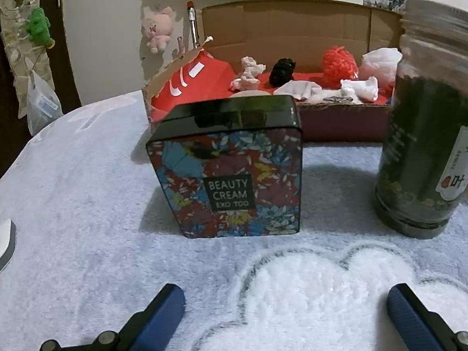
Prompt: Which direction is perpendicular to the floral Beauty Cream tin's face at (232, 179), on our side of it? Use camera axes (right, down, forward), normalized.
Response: [-0.10, 0.58, -0.81]

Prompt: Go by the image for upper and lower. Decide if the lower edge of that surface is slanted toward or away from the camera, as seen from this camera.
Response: Away

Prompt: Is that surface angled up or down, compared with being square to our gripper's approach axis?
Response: Down

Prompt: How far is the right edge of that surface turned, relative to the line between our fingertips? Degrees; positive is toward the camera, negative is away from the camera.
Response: -3

